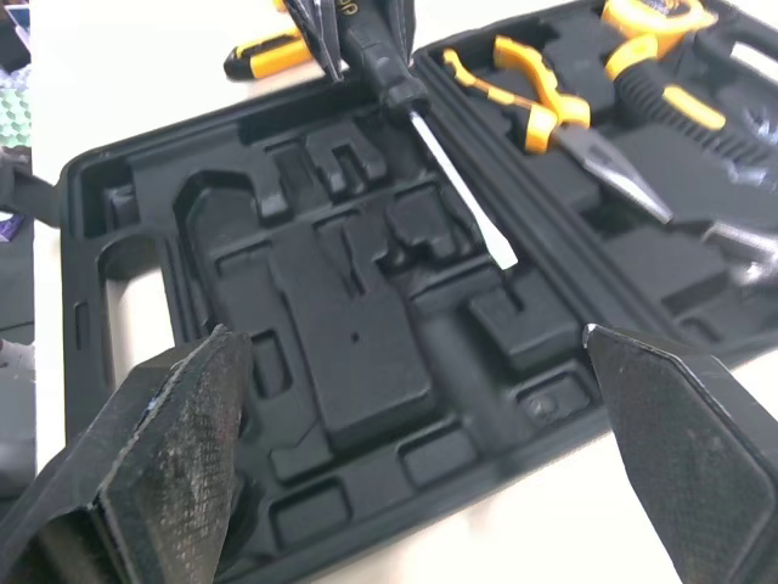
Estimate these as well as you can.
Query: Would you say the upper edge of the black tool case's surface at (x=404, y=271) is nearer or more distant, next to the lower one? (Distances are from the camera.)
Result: more distant
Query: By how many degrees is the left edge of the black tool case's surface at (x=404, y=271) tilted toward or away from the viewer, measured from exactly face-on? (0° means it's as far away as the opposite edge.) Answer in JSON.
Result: {"direction": "away", "degrees": 3}
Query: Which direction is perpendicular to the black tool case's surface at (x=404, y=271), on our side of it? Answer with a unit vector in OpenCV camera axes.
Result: [-0.07, -0.54, -0.84]
